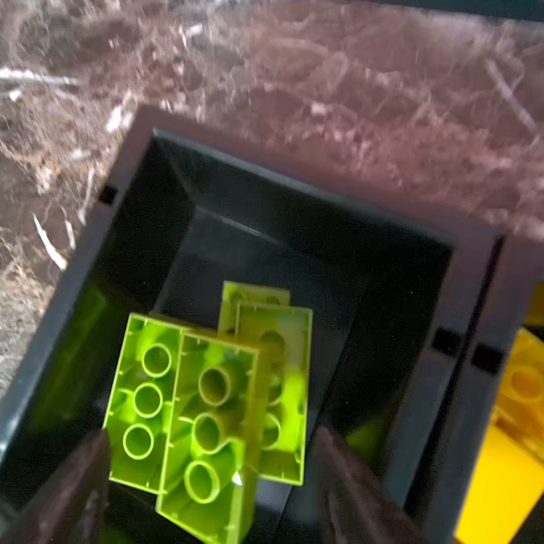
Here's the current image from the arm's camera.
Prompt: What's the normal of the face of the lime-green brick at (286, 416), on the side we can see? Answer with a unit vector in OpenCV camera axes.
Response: (0.11, -0.11, -0.99)

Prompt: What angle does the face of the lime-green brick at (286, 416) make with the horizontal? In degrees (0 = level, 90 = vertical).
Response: 5 deg

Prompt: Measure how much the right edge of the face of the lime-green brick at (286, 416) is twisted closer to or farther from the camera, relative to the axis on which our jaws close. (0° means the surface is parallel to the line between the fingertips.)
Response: closer to the camera by 4 deg

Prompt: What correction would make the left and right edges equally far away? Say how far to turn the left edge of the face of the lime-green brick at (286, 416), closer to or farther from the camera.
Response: turn it farther from the camera by 8 deg

